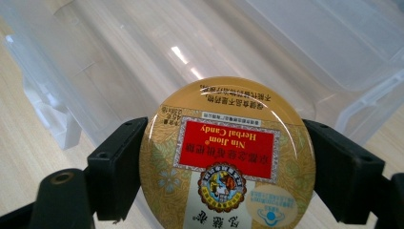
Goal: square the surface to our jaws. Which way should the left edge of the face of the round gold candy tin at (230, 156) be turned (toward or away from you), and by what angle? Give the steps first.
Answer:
Normal (right, down, forward): [-0.04, -0.17, -0.98]
Line between the fingertips: [1.00, 0.01, 0.01]
Result: turn it toward me by 3°
